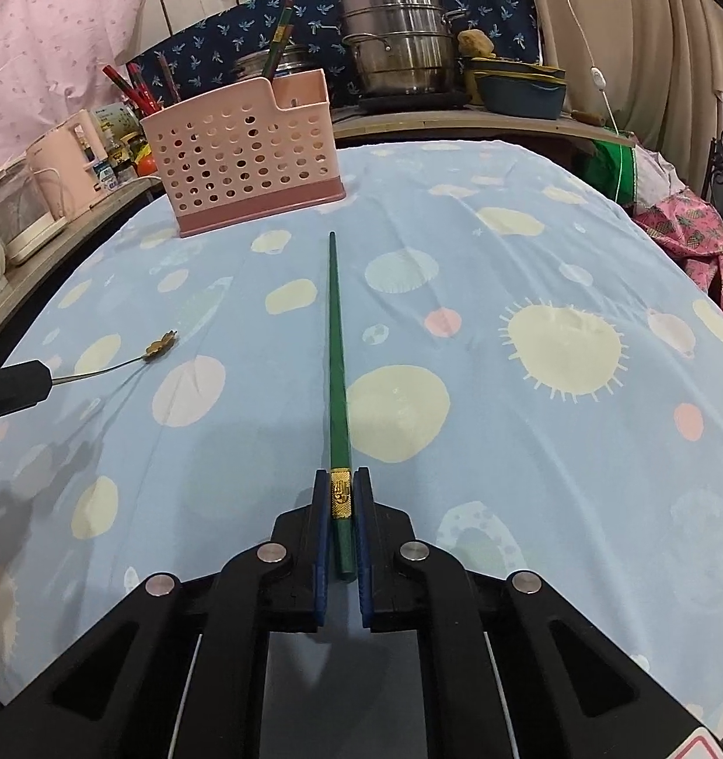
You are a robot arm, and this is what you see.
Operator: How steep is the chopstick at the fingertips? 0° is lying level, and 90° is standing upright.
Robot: 4 degrees.
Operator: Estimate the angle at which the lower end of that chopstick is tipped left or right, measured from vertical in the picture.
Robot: Right by 2 degrees.
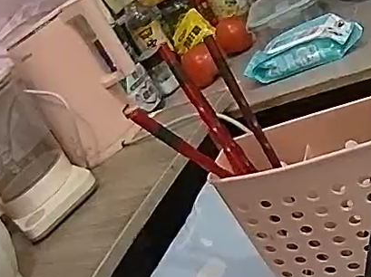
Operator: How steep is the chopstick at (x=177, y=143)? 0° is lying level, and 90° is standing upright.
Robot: 69 degrees.
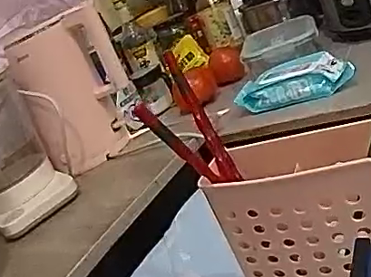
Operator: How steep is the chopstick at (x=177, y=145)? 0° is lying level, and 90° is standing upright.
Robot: 69 degrees.
